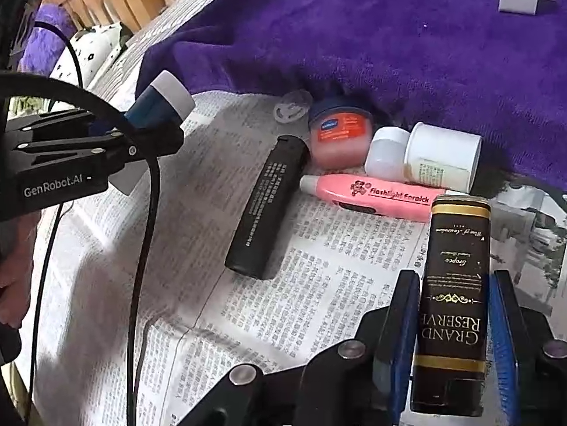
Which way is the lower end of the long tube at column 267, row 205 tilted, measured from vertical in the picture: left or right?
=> Left.
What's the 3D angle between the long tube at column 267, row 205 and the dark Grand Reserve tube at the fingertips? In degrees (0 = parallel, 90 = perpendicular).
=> 7 degrees.
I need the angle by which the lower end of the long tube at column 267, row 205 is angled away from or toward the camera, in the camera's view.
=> 18 degrees toward.
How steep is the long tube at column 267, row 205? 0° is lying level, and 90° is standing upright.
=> 1 degree.
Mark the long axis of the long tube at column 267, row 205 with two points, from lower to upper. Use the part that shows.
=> column 241, row 275 and column 299, row 137
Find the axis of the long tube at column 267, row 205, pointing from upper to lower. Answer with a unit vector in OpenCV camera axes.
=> x=-0.37, y=0.88, z=-0.29
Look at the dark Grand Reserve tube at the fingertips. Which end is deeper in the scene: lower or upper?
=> Upper.
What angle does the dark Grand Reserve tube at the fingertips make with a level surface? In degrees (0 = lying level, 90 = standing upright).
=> 3 degrees.
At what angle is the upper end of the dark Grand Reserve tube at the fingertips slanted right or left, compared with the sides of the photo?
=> 4 degrees right.
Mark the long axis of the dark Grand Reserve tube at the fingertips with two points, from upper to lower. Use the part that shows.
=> column 461, row 194 and column 446, row 415
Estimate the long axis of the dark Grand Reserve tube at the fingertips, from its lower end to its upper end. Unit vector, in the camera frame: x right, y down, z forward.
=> x=0.26, y=-0.91, z=0.33
